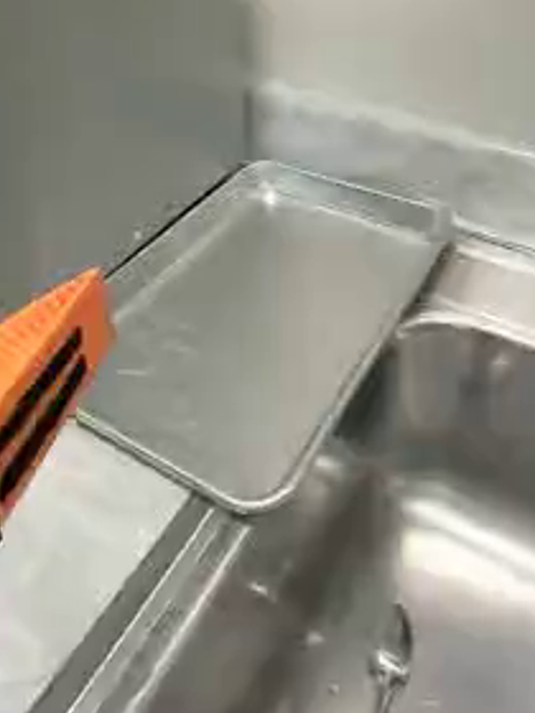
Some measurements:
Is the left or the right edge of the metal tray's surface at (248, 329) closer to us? The right edge
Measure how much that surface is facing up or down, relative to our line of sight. 43° up
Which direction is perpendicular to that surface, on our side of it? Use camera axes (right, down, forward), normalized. (-0.10, -0.64, -0.76)
